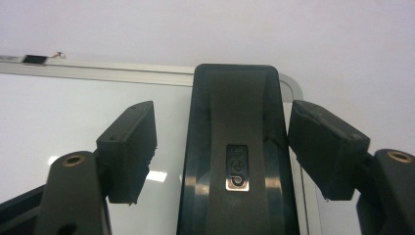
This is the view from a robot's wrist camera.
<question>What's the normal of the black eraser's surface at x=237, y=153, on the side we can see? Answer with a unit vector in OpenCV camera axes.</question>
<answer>(-0.03, -0.49, -0.87)</answer>
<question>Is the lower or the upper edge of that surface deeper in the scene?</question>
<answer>Upper</answer>
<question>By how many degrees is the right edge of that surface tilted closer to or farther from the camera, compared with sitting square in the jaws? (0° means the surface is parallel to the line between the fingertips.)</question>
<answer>Closer by 2 degrees</answer>
